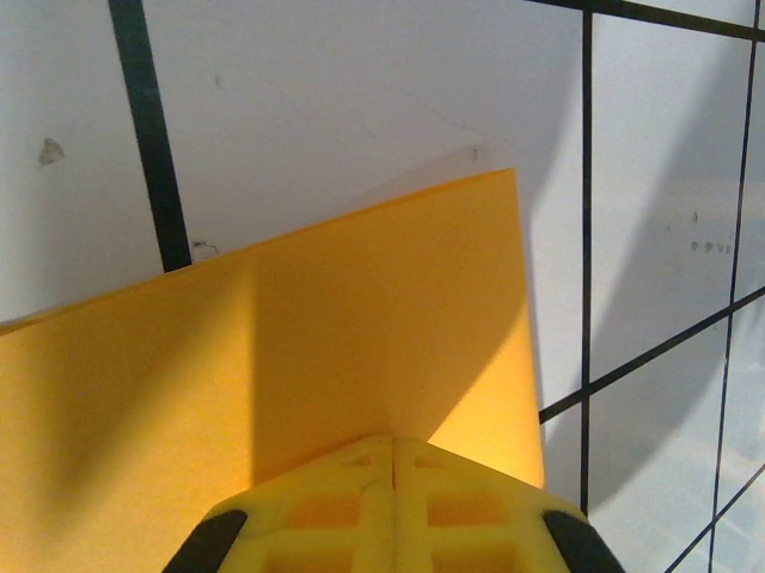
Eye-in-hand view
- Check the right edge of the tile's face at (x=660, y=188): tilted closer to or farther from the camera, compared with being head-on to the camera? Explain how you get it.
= Normal (right, down, forward): [0.57, 0.14, -0.81]
Result: farther
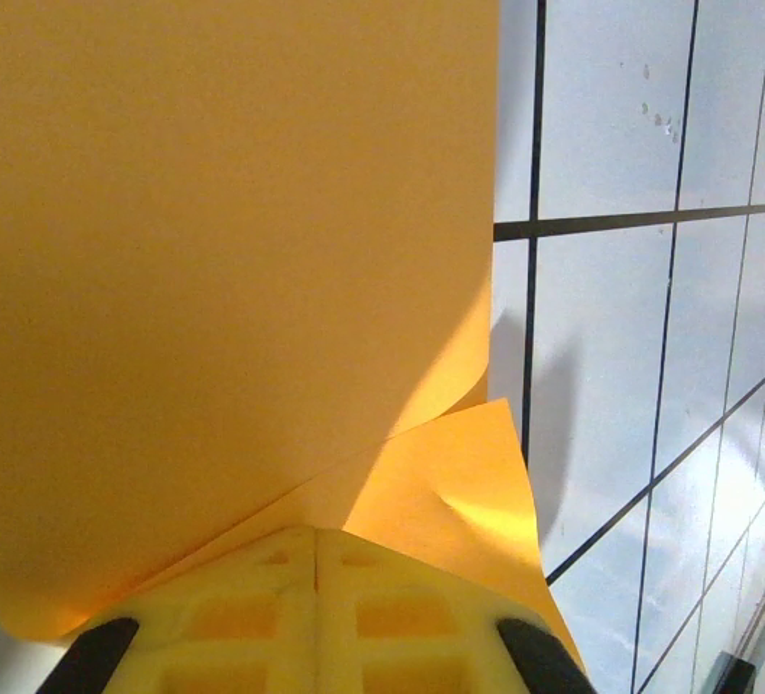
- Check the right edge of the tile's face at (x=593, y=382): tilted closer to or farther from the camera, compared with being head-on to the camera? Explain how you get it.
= Normal (right, down, forward): [0.75, 0.13, -0.64]
Result: farther
